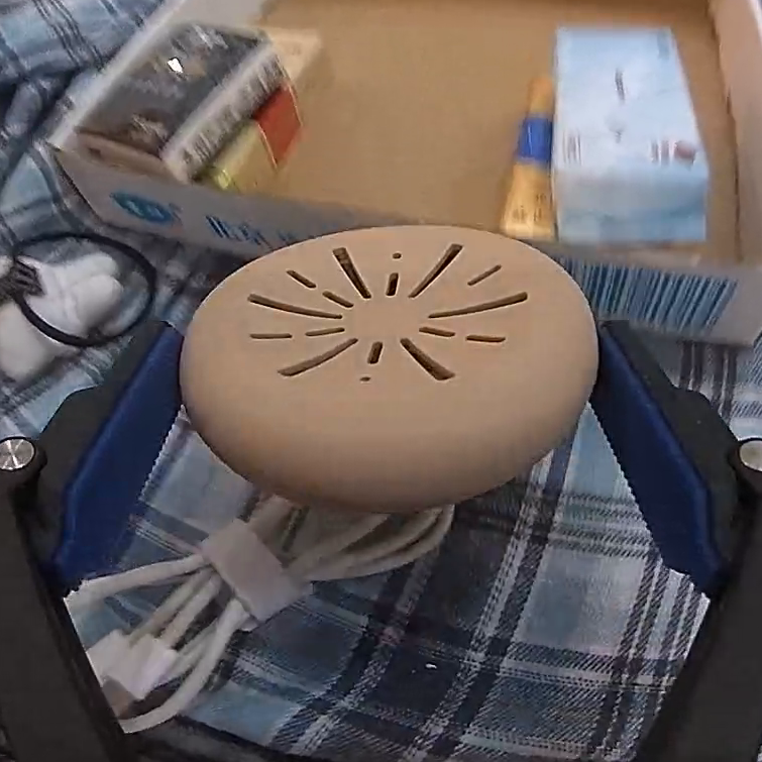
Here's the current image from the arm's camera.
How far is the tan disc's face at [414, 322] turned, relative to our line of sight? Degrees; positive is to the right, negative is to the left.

-3

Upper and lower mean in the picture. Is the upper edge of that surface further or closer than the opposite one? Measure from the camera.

further

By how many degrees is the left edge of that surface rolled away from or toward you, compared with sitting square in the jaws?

away from me by 4°

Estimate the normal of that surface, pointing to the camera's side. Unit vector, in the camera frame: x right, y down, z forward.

[-0.07, -0.69, -0.72]

